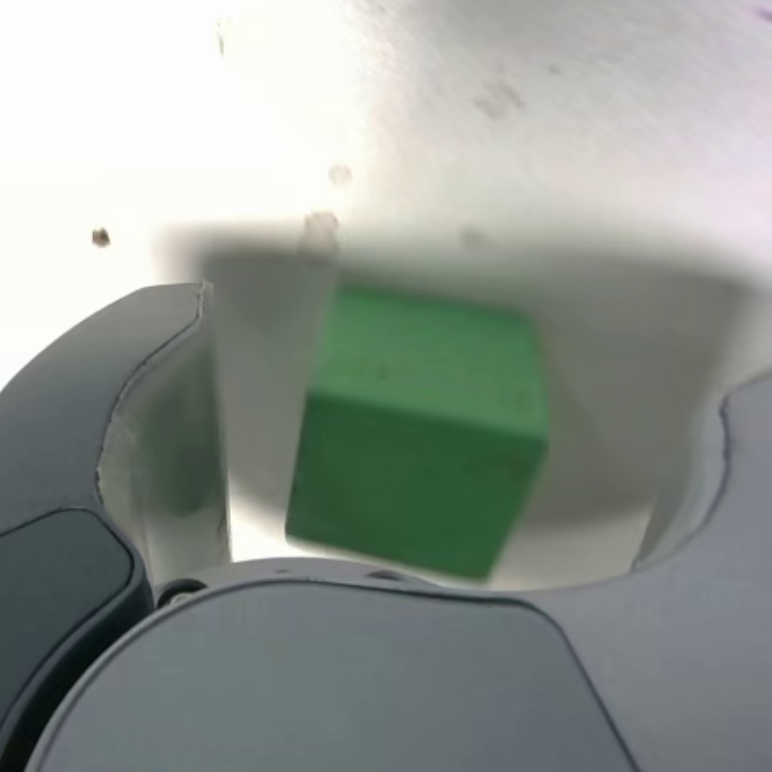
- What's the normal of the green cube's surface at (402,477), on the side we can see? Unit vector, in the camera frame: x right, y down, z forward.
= [0.03, 0.51, -0.86]
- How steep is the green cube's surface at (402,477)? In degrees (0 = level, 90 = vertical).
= 7°.
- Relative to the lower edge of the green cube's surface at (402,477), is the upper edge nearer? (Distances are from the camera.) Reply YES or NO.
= YES
